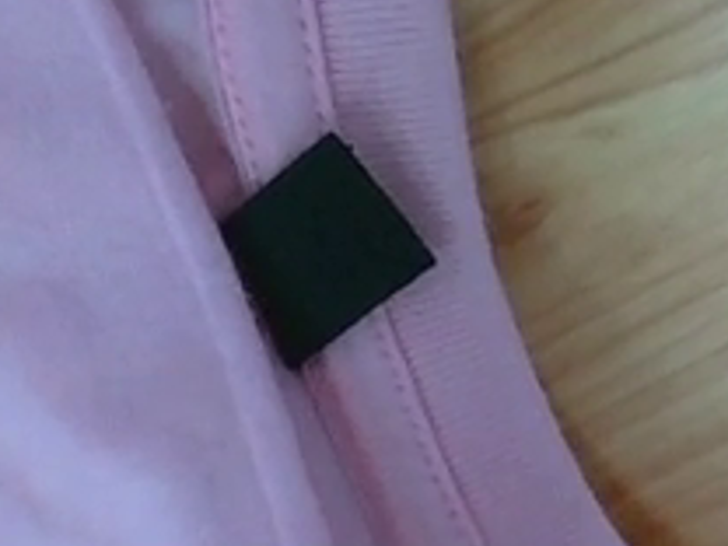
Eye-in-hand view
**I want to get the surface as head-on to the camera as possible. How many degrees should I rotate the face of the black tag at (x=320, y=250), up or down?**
Turn it up by 18°

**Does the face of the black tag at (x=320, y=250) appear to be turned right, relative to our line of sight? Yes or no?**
No

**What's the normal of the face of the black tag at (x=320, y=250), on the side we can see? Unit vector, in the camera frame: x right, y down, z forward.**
[-0.15, 0.32, -0.94]

